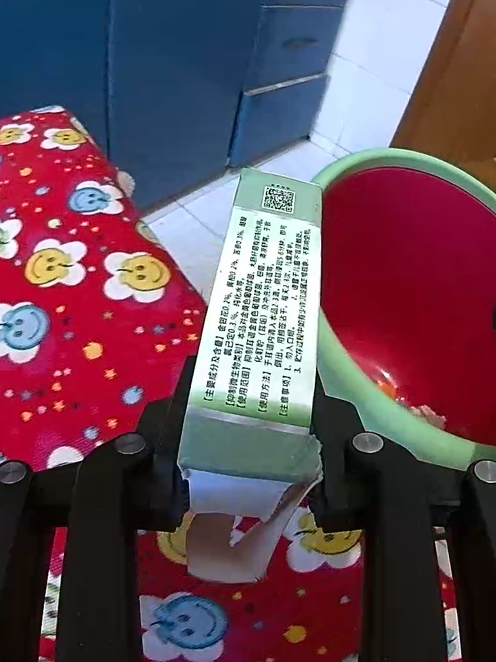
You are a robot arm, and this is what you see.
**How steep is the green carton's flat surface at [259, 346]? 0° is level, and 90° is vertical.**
5 degrees

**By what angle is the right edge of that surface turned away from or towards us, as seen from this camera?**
away from us by 11 degrees

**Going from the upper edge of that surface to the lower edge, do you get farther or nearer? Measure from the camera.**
nearer

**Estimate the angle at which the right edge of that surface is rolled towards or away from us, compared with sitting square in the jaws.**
away from us by 8 degrees

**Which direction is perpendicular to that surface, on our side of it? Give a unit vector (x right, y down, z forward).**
[0.15, -0.42, -0.90]

